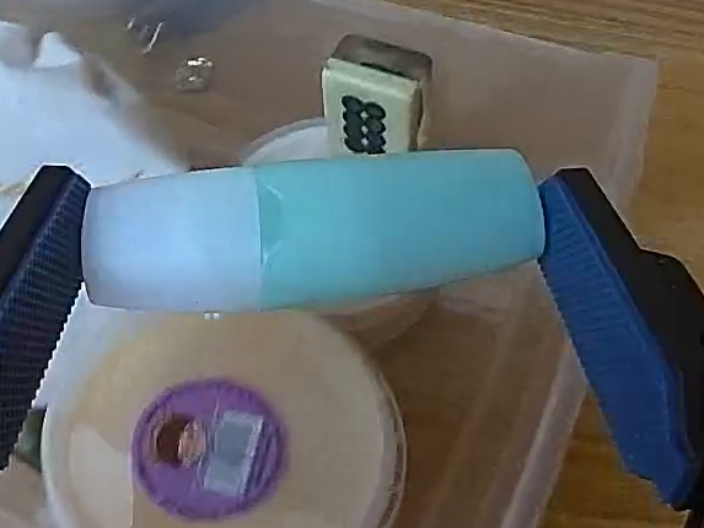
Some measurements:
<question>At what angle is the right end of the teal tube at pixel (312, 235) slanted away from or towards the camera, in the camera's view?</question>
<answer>8° away from the camera</answer>
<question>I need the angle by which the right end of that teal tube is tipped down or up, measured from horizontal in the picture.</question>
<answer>6° up</answer>
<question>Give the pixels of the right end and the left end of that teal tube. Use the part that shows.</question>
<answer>(543, 203) and (81, 251)</answer>
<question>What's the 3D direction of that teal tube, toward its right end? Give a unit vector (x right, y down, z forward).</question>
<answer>(0.98, -0.12, 0.17)</answer>
